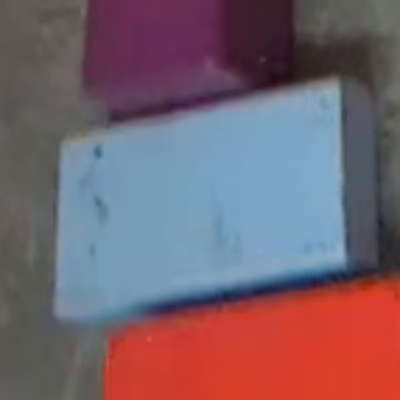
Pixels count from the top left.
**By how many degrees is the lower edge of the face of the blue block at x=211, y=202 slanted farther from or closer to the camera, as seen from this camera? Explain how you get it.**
Normal (right, down, forward): (-0.51, -0.12, -0.85)
Result: 8° closer to the camera

